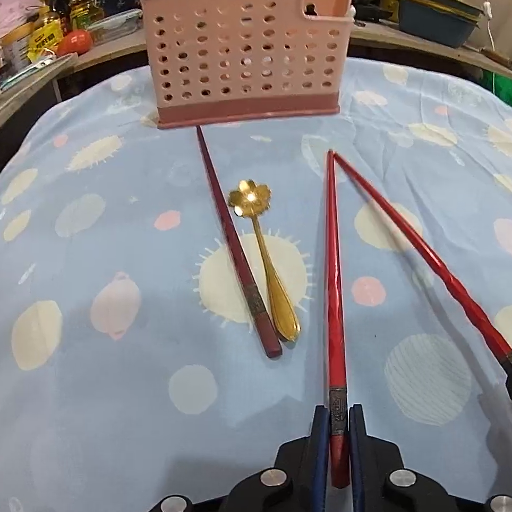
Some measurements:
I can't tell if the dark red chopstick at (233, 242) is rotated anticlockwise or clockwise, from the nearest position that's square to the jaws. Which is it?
Anticlockwise.
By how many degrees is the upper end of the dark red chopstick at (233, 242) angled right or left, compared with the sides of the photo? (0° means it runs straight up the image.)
19° left.
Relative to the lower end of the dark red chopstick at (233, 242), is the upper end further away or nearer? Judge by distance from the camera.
Further away.
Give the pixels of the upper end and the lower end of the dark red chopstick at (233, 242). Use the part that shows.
(197, 126) and (276, 357)
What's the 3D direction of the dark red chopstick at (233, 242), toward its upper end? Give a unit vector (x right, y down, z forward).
[-0.29, -0.71, 0.64]
